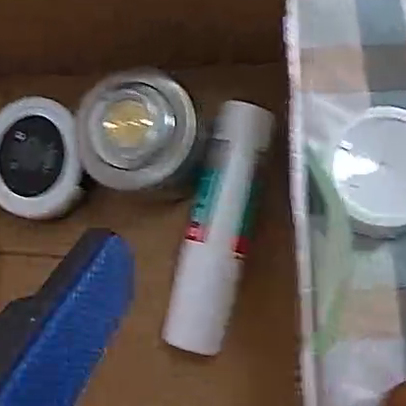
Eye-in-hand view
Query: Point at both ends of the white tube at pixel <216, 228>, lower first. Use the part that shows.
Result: <189, 353> and <247, 102>
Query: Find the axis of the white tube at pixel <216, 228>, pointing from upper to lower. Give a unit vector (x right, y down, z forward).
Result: (-0.25, 0.97, -0.03)
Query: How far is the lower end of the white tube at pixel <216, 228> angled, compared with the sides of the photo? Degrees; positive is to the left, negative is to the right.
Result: 13
